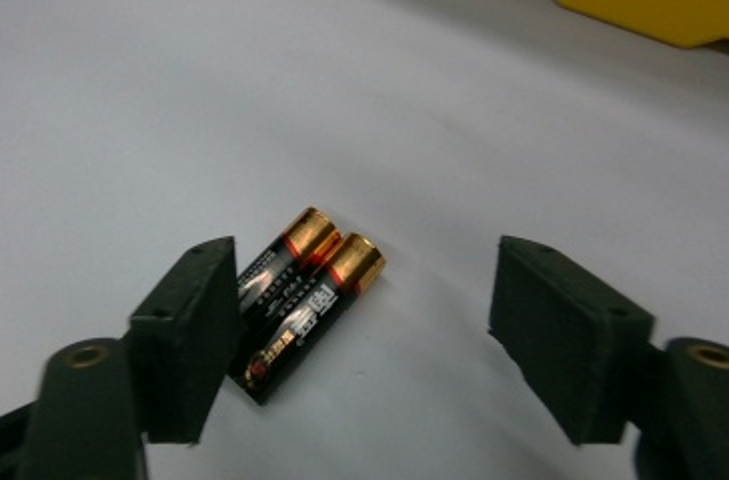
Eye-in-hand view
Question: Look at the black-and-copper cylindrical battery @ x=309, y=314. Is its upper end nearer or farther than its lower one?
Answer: farther

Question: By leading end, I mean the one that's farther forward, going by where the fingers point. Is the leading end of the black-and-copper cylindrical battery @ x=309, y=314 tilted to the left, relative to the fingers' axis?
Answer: no

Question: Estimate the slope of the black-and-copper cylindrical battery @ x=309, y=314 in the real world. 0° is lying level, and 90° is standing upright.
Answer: 2 deg

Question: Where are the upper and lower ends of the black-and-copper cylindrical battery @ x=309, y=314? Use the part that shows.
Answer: x=371, y=242 and x=244, y=389

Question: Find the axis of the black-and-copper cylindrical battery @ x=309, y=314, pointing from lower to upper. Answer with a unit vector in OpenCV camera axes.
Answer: (0.61, -0.70, 0.37)

